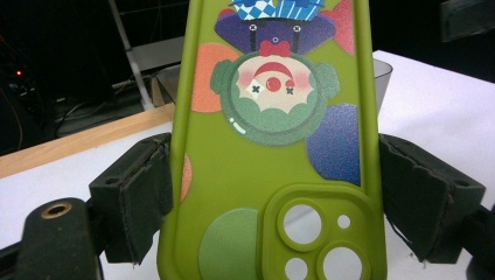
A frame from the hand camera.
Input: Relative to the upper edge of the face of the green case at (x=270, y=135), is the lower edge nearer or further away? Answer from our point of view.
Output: nearer
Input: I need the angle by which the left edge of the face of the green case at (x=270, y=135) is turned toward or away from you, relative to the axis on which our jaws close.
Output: away by 2°
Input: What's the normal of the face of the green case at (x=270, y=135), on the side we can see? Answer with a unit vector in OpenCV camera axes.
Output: (-0.04, -0.21, -0.98)
